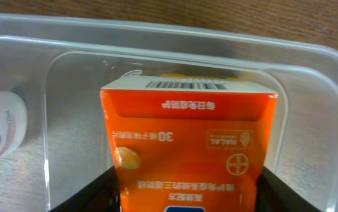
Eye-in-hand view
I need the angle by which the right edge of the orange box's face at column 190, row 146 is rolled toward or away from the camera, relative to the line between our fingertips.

toward by 2°

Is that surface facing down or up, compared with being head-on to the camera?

down

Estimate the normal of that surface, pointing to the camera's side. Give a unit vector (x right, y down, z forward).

x=-0.09, y=0.16, z=-0.98

